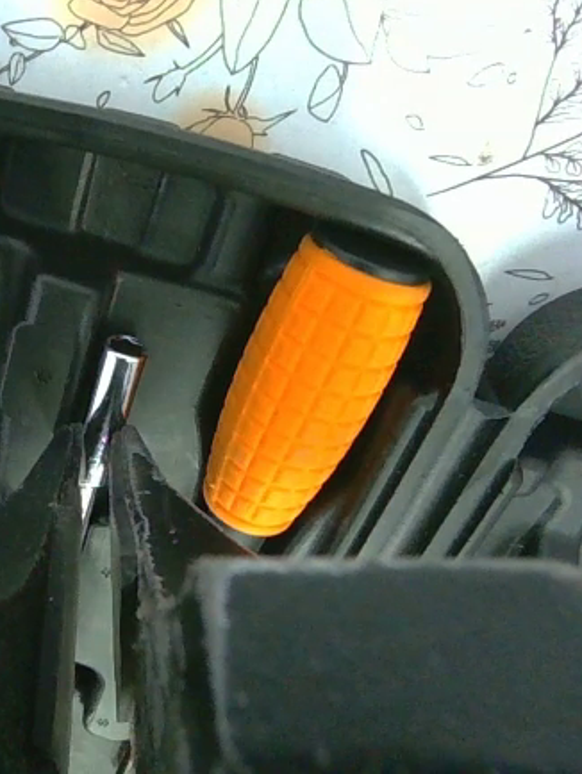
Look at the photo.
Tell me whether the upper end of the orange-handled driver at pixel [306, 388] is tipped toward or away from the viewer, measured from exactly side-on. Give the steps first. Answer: Ends: upper [375, 242]; lower [237, 530]
Axis, lower to upper (right, down, forward): [0.37, -0.82, -0.42]
Result: Toward the viewer
